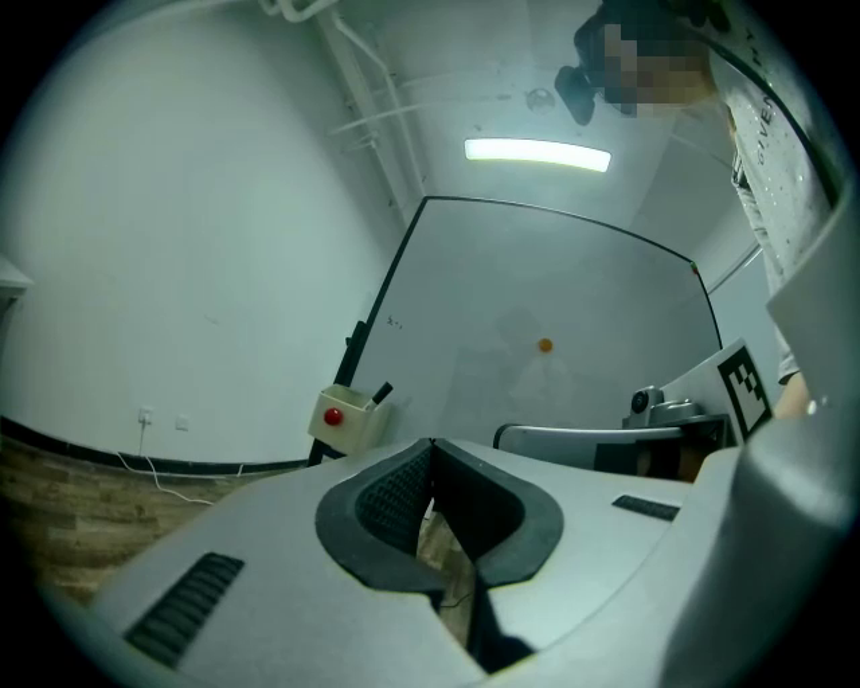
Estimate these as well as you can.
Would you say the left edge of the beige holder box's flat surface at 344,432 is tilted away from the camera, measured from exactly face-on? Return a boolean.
true
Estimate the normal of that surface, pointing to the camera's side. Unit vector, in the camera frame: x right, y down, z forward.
[-0.07, -0.34, -0.94]
